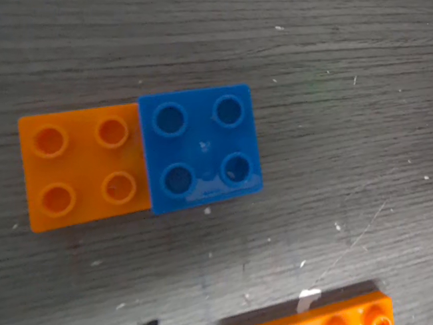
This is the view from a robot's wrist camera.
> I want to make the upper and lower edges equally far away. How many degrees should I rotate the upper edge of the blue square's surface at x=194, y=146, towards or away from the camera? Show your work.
Normal (right, down, forward): x=0.08, y=0.08, z=-0.99
Result: turn it away from the camera by 3 degrees
